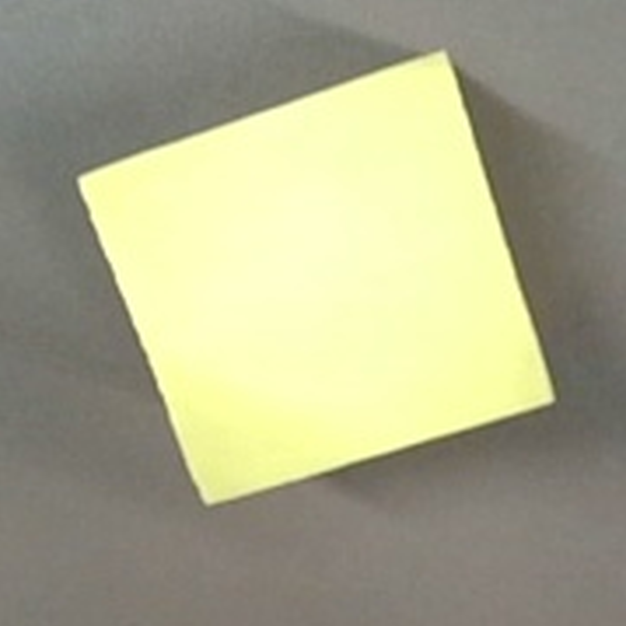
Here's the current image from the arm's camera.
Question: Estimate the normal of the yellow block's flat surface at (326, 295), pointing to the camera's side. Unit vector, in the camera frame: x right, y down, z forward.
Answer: [-0.14, 0.15, -0.98]

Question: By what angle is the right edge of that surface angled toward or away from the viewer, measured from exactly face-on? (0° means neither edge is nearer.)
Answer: toward by 7°

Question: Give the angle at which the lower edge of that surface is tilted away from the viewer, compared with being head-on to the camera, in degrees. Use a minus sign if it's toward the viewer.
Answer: 8

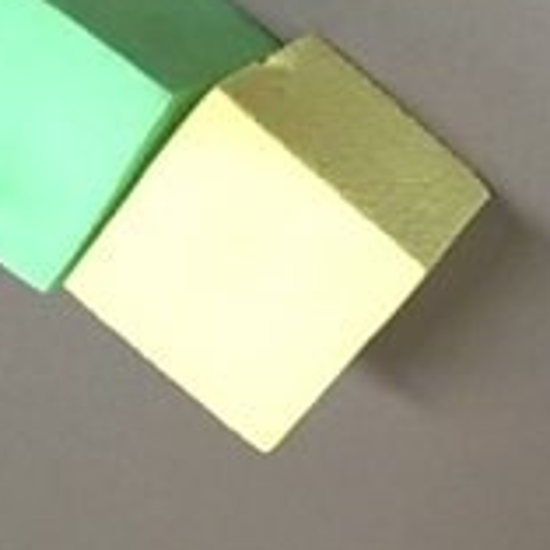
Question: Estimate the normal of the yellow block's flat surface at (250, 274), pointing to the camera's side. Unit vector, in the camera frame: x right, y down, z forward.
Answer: [-0.38, 0.35, -0.85]

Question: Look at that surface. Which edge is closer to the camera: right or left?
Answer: right

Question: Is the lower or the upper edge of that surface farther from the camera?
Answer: lower

